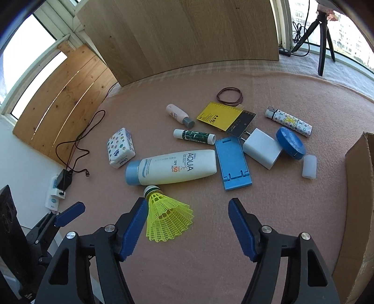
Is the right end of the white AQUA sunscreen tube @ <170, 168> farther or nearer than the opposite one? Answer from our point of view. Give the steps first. Ends: right <217, 162>; left <124, 174>
Axis, left to right (right, down, forward): x=0.96, y=-0.16, z=-0.25
Result: nearer
